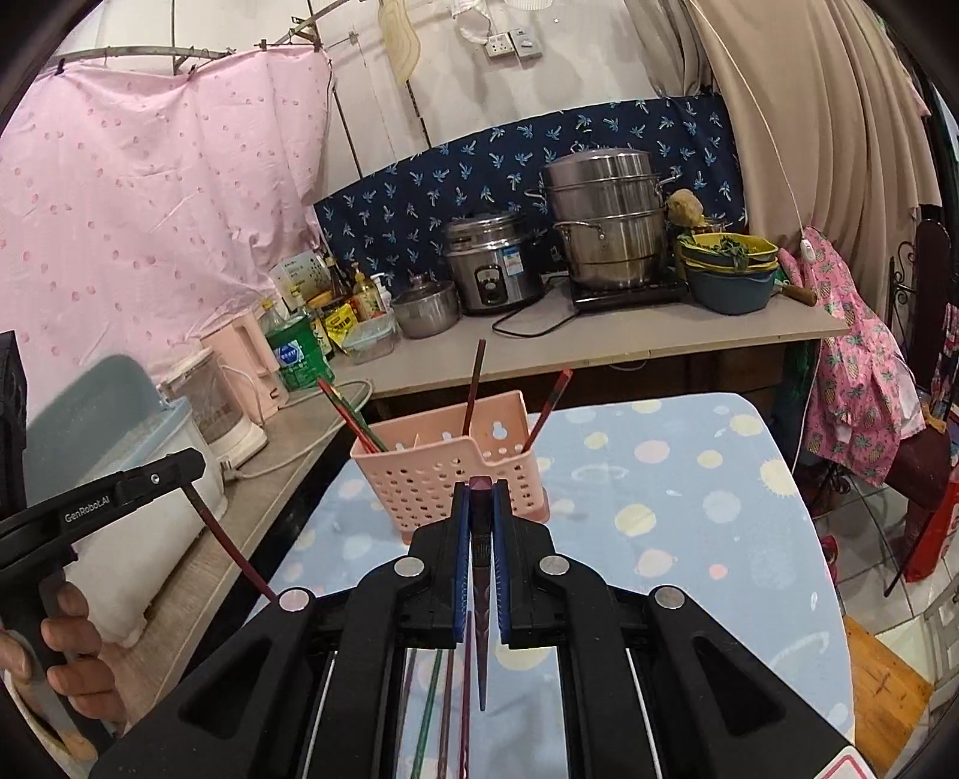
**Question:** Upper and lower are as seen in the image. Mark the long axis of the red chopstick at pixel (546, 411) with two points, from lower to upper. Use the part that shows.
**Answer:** (522, 453) and (569, 368)

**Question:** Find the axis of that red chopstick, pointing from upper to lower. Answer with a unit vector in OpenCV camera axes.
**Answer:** x=-0.20, y=0.65, z=0.74

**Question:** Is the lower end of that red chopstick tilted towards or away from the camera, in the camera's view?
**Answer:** away

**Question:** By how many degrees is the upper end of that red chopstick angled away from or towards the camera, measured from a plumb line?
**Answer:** towards by 22°

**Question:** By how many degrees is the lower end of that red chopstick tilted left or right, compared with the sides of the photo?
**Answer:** left by 29°

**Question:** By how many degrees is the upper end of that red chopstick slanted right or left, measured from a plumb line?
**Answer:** right by 29°

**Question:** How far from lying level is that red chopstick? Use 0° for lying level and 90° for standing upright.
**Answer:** 56°

